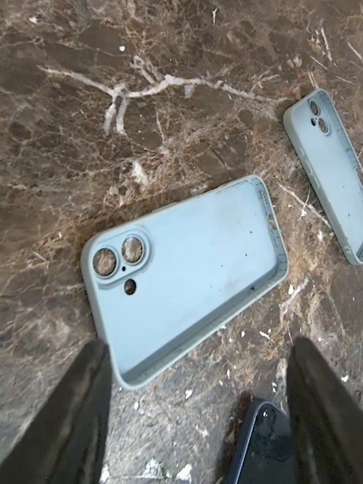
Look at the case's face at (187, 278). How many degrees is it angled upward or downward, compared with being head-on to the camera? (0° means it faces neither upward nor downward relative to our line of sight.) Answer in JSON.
{"direction": "up", "degrees": 2}
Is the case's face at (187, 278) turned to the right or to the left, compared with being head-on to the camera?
Right.
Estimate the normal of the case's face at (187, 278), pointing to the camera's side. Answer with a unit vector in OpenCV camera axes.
x=0.60, y=-0.09, z=-0.80
